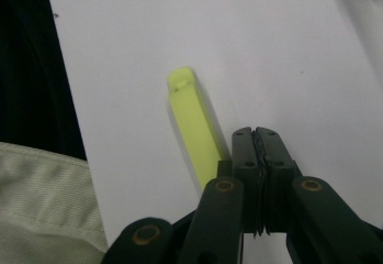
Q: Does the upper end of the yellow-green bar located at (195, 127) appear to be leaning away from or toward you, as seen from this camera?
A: away from me
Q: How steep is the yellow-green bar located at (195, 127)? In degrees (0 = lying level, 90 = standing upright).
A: 3°
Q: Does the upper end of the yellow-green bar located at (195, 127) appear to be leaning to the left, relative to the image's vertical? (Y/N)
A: Y
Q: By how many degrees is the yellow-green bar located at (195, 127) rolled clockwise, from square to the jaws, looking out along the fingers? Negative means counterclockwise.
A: -21
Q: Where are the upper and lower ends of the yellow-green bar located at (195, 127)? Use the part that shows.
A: (176, 69) and (214, 184)
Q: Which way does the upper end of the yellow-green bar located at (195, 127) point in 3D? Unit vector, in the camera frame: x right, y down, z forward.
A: x=-0.31, y=-0.94, z=0.13
